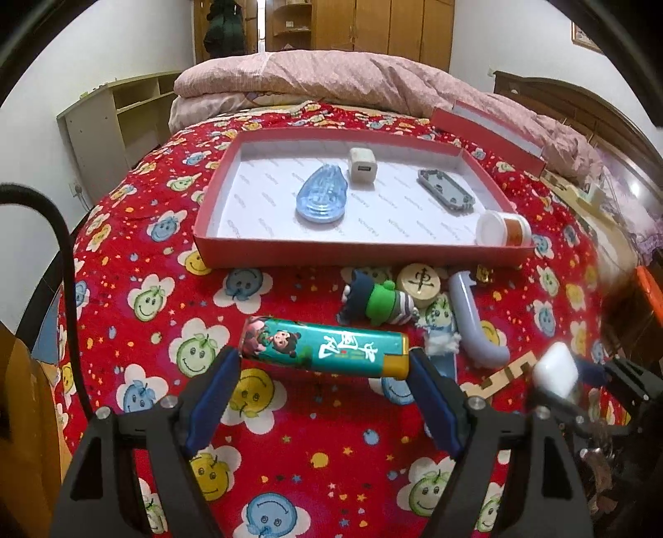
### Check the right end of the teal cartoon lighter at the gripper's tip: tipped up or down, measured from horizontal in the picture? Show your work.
Ends: right (x=409, y=358); left (x=241, y=334)
Result: down

